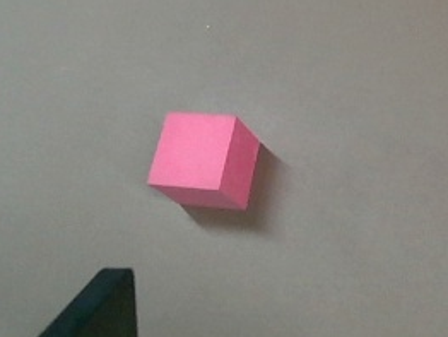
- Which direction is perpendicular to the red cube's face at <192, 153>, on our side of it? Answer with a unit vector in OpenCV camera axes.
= [-0.37, -0.31, -0.87]
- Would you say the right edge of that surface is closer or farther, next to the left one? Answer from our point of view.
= Closer
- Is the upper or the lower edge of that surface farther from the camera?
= The upper edge
